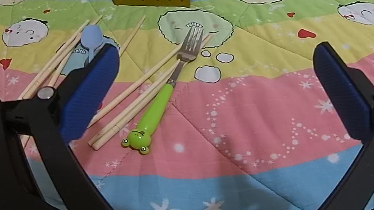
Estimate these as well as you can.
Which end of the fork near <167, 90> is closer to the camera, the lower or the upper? The lower end.
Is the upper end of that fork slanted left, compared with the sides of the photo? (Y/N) N
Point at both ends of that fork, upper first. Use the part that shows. <201, 26> and <132, 152>
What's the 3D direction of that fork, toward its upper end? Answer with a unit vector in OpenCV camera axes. x=0.28, y=-0.70, z=0.65
